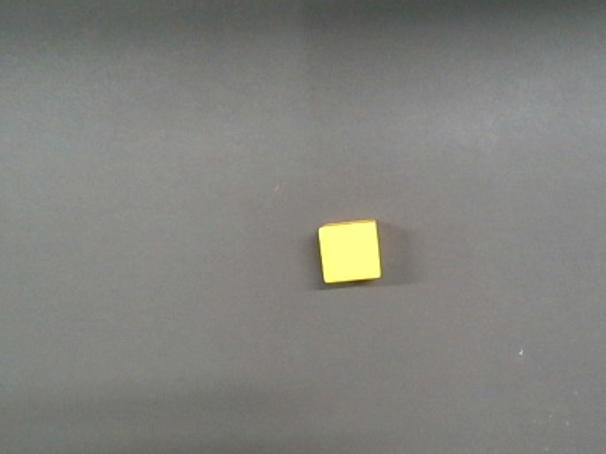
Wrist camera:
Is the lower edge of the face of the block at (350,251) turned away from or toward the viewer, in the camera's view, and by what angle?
3° away from the viewer
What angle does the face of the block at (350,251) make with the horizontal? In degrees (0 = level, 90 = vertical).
3°
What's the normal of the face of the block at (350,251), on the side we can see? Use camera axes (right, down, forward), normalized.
[-0.08, 0.01, -1.00]
